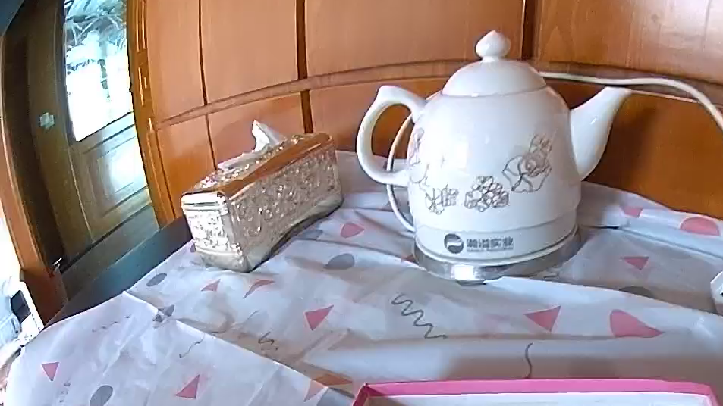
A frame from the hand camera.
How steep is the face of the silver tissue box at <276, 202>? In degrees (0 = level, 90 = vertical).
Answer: 90 degrees.
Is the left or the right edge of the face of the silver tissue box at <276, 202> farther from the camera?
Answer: The right edge.
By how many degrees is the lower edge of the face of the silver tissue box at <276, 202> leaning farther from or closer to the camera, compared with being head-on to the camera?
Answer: 4 degrees farther from the camera.
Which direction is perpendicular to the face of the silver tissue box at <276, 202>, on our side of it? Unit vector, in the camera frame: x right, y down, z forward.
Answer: (0.70, 0.08, -0.71)
